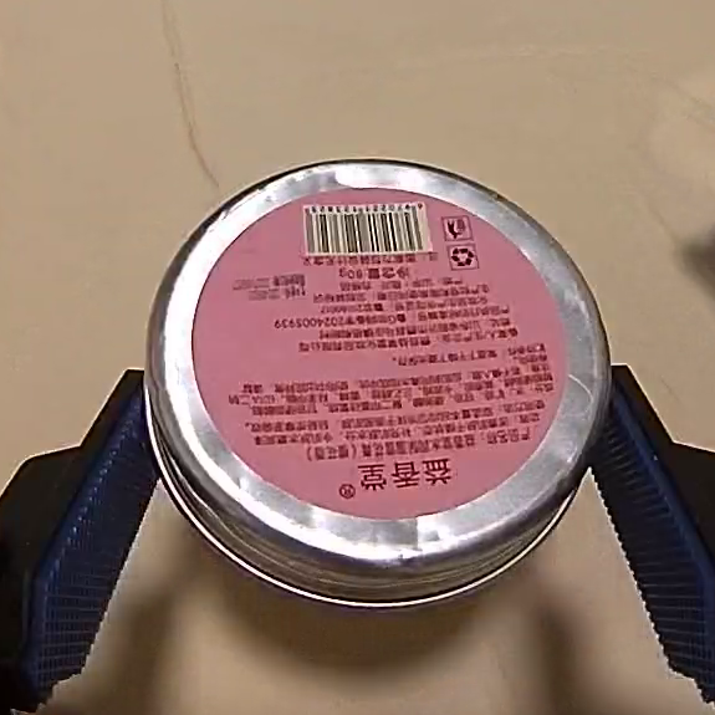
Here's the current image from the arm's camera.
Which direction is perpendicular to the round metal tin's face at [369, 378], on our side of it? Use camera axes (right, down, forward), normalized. (0.07, -0.42, -0.90)
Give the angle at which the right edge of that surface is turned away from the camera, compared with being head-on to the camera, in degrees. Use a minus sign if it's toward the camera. 5
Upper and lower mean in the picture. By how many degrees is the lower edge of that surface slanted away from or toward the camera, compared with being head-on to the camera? Toward by 23°.
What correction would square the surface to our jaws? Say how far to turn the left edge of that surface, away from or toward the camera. Turn it away from the camera by 5°.
